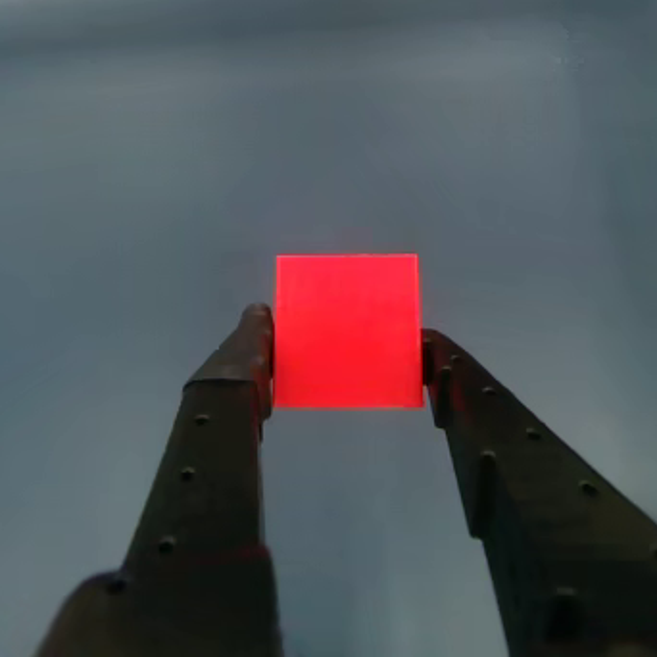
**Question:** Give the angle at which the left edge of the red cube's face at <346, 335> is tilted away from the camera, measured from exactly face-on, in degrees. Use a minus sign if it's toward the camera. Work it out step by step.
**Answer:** Normal (right, down, forward): x=-0.06, y=0.09, z=-0.99
Result: 1

